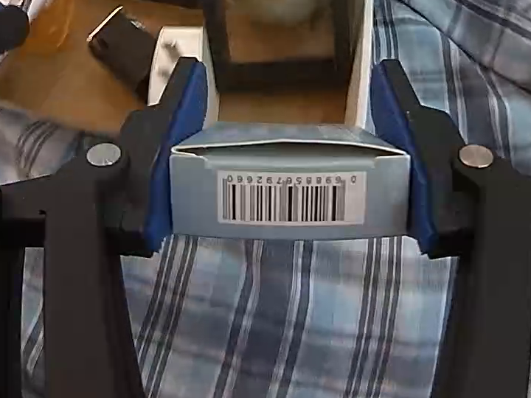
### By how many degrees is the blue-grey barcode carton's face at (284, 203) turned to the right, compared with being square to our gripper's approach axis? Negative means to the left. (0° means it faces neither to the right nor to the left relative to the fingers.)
-3

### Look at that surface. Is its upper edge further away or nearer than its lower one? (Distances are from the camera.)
nearer

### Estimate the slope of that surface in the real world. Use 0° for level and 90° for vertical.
21°

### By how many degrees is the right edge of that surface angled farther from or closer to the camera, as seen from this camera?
closer by 3°

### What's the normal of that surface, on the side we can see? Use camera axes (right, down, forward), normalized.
x=-0.08, y=0.26, z=-0.96

